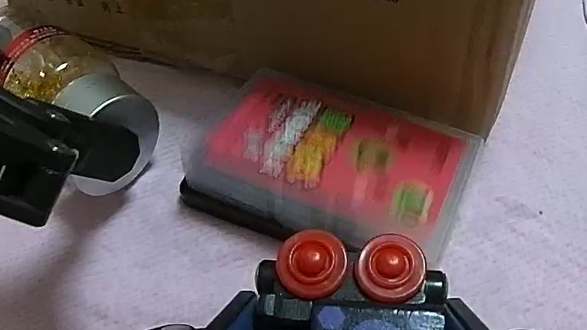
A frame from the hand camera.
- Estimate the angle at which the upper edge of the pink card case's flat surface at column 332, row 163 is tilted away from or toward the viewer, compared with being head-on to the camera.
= 34° away from the viewer
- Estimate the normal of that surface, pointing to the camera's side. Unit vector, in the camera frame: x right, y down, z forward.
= x=-0.10, y=-0.55, z=-0.83
